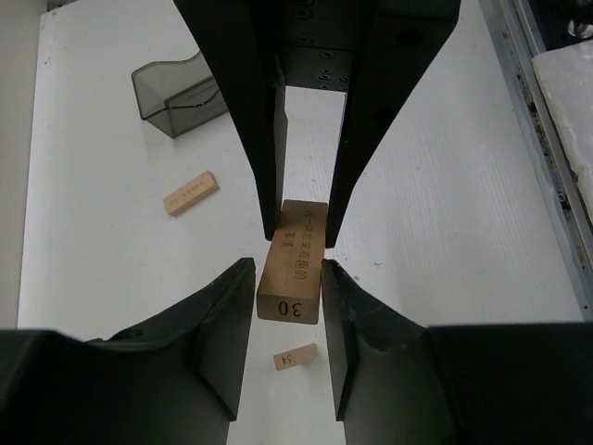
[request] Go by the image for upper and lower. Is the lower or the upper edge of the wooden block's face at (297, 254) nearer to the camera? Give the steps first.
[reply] Normal (right, down, forward): [0.05, -0.84, -0.54]
Result: lower
